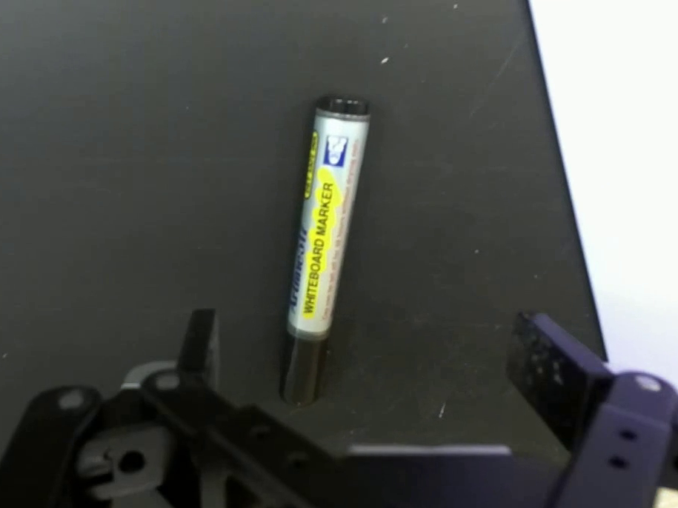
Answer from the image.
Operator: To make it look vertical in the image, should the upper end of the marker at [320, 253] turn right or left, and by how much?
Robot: turn it left by 9 deg
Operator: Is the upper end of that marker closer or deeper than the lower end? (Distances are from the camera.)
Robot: closer
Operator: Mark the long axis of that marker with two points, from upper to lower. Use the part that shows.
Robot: [344, 97] and [296, 405]
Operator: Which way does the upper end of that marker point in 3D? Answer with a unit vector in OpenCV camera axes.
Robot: [0.15, -0.91, -0.39]
